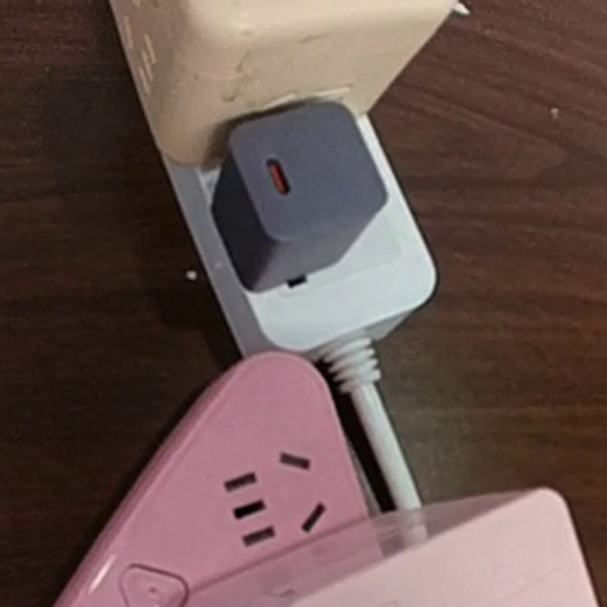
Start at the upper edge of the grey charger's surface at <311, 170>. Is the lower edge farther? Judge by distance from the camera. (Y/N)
N

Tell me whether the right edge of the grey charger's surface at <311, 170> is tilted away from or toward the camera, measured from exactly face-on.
away

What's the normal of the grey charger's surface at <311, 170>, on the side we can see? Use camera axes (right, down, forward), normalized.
(0.21, -0.25, -0.94)

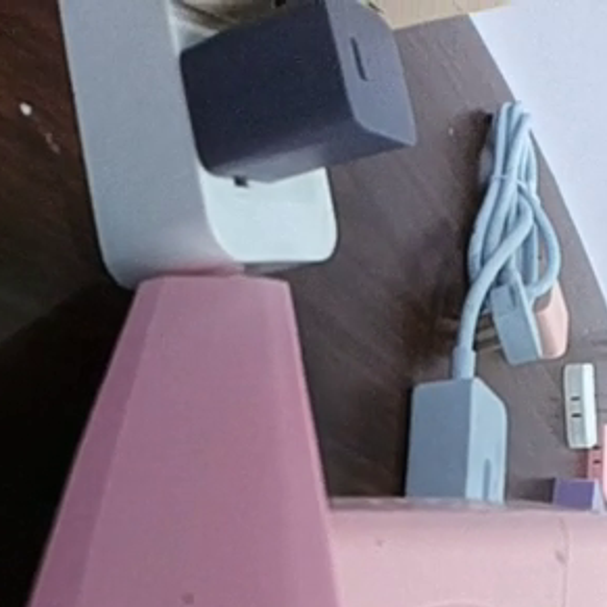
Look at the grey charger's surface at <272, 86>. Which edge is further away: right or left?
left

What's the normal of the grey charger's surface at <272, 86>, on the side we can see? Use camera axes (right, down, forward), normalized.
(-0.48, 0.09, -0.87)

